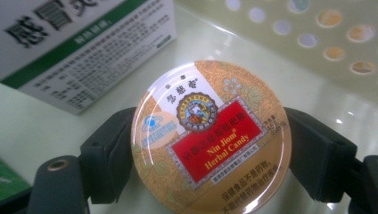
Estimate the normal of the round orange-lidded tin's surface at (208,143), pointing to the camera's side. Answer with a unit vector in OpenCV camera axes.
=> x=0.05, y=-0.26, z=-0.96
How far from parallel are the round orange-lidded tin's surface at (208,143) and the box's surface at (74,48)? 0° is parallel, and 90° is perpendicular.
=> 87°
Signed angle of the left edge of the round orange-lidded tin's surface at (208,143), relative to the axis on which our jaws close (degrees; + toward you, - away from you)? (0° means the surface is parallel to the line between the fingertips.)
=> 3
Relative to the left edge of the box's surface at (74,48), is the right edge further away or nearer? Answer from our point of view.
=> Further away
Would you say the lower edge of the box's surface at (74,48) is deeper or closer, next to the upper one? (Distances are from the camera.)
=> Deeper
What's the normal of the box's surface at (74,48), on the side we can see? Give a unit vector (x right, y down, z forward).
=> x=0.68, y=0.71, z=-0.21
